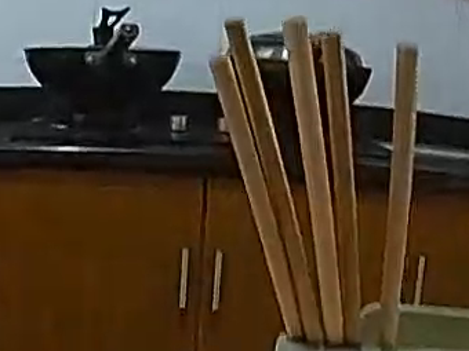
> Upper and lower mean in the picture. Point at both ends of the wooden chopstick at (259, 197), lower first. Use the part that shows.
(297, 339) and (217, 56)
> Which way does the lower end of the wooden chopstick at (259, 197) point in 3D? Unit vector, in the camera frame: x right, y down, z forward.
(0.25, 0.87, 0.43)
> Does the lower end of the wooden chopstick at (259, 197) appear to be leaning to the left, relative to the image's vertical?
nope
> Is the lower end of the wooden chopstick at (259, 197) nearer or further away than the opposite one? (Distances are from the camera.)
further away
